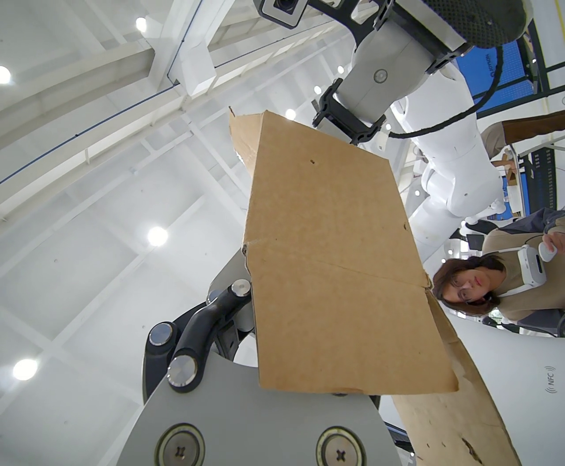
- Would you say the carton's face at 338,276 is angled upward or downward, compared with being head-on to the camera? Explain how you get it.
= Normal (right, down, forward): (0.28, -0.48, -0.83)
Result: up
